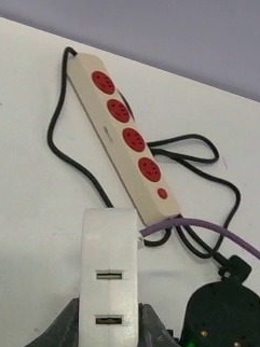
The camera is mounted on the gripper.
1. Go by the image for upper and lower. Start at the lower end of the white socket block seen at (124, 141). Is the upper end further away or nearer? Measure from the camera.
further away
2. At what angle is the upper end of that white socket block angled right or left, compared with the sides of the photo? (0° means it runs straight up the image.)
27 degrees left
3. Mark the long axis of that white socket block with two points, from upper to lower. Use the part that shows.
(79, 53) and (164, 222)
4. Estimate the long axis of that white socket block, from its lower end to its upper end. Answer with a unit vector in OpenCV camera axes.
[-0.43, -0.85, 0.31]
